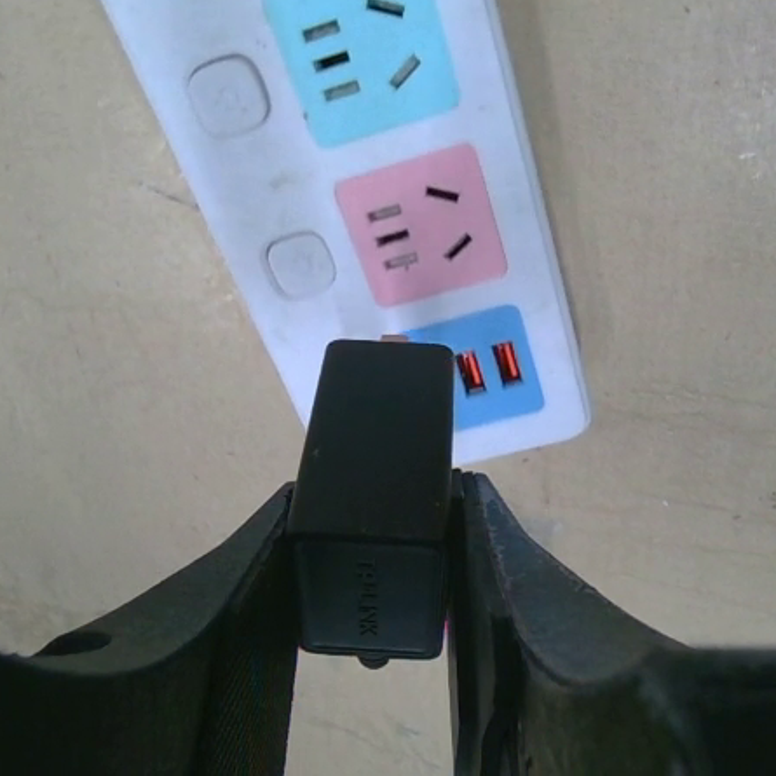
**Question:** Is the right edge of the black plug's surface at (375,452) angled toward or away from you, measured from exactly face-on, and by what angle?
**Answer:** 1 degree toward me

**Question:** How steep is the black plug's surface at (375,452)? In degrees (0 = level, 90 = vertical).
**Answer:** 83 degrees

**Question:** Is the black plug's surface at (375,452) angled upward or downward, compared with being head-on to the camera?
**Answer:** upward

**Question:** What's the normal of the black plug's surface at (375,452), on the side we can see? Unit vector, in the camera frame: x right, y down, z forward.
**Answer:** (0.00, -0.76, -0.65)

